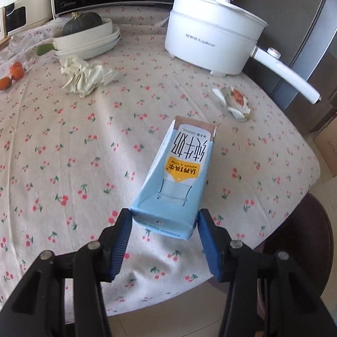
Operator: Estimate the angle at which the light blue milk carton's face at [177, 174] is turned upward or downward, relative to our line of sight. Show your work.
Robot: Normal (right, down, forward): [0.07, -0.59, -0.80]
Result: Up by 35°
